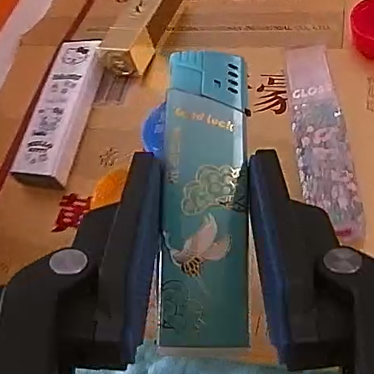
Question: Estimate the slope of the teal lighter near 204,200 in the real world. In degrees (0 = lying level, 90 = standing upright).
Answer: 12°.

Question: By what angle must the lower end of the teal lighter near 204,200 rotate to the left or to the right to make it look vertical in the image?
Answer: 0°.

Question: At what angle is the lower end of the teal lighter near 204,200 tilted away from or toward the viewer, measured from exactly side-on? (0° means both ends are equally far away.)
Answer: 16° toward the viewer.

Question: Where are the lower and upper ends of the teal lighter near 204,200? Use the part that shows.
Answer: 203,349 and 204,50

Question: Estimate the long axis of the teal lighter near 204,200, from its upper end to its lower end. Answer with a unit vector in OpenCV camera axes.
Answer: x=-0.02, y=0.96, z=-0.28

